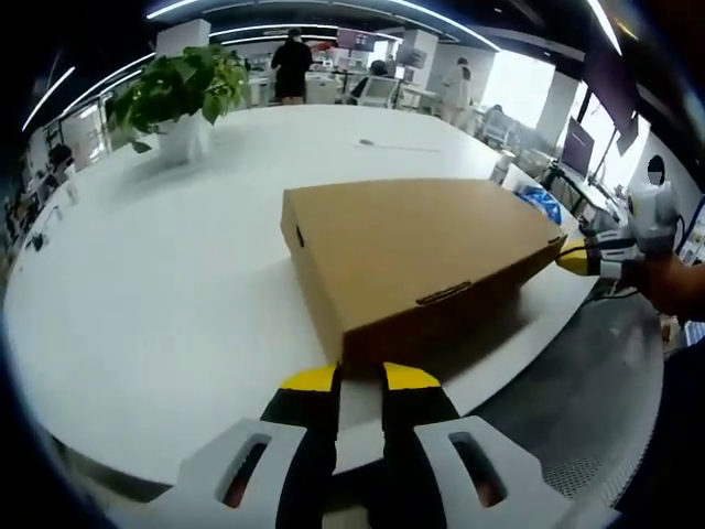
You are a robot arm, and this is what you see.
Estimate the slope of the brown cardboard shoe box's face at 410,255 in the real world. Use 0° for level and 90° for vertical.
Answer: 5 deg
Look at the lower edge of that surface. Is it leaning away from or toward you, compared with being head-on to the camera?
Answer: toward me
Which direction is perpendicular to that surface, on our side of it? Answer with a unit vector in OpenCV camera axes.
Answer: x=0.06, y=-0.71, z=-0.70
